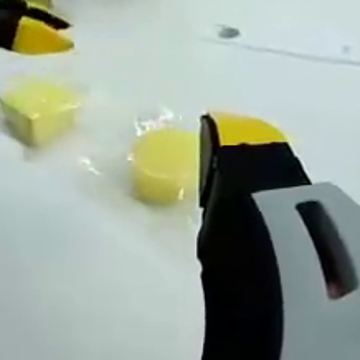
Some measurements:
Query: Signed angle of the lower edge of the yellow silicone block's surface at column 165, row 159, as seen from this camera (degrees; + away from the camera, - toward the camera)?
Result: -41
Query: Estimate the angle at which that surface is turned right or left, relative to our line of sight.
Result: left by 5 deg
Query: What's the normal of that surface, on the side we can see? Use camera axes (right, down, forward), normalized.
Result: [-0.03, -0.61, -0.79]
